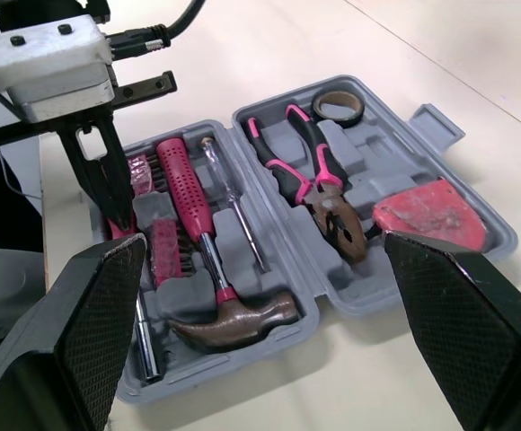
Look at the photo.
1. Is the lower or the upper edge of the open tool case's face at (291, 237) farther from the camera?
The upper edge.
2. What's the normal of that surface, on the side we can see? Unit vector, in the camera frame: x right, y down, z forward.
x=-0.05, y=-0.59, z=-0.80
